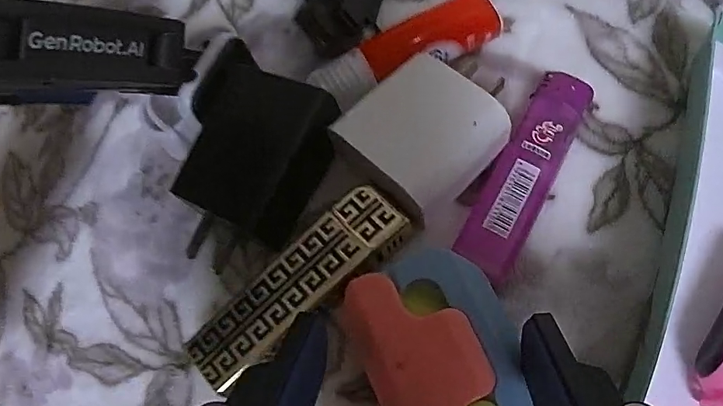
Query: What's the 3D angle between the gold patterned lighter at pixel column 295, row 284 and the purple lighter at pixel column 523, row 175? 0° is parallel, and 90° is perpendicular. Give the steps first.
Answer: Ends: right column 392, row 195; left column 200, row 374
Axis, left to right (right, down, forward): x=0.73, y=-0.66, z=0.15
Other ends: upper column 571, row 75; lower column 473, row 274
Other axis, lower to upper: x=0.52, y=-0.82, z=0.25
Result: 16 degrees.
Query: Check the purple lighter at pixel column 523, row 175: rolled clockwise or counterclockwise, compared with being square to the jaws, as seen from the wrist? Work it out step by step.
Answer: Ends: upper column 571, row 75; lower column 473, row 274
Axis, lower to upper (right, down, forward): x=0.52, y=-0.82, z=0.25
Fingers: x=0.11, y=-0.27, z=0.96
Result: Clockwise.
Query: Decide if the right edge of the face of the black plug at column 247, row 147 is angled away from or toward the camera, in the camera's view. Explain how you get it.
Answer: Normal (right, down, forward): x=-0.21, y=-0.30, z=-0.93
Result: Toward.
